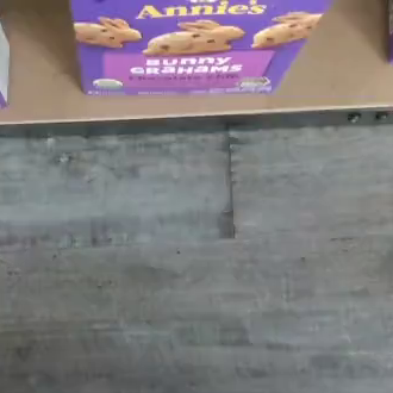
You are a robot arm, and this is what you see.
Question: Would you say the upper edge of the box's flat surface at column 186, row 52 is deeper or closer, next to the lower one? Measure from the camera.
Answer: Closer.

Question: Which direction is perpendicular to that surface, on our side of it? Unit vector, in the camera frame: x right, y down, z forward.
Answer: x=0.01, y=0.98, z=-0.18

